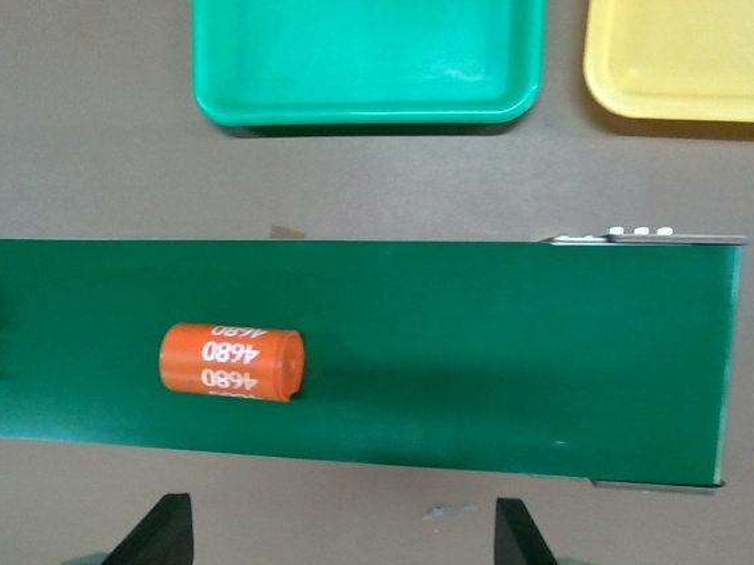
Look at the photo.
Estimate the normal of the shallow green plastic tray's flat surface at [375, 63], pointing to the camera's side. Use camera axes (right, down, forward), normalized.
[-0.16, 0.04, -0.99]
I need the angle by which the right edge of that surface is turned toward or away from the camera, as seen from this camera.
Toward the camera by 10 degrees.
